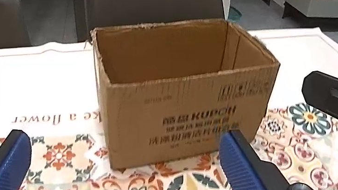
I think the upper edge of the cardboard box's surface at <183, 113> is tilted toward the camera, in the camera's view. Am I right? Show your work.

Normal (right, down, forward): [0.29, 0.63, -0.72]
Result: Yes.

